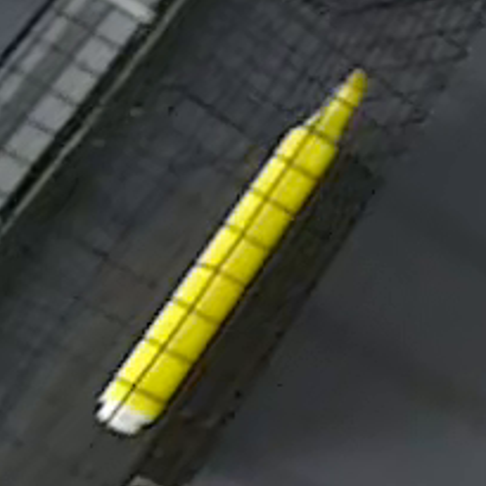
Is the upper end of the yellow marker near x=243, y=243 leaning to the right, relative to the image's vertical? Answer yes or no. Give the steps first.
Ends: upper x=363, y=72; lower x=112, y=430
Result: Yes.
